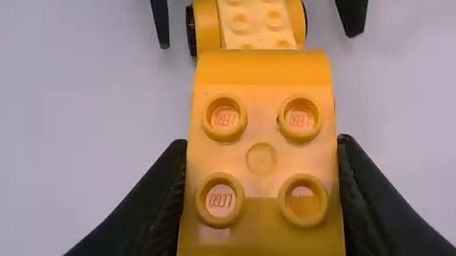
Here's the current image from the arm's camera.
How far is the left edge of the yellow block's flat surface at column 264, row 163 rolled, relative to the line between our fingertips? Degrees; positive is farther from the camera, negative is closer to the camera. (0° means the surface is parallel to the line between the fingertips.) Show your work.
Normal (right, down, forward): (-0.06, -0.15, -0.99)
Line between the fingertips: (1.00, 0.00, -0.08)
Result: -1
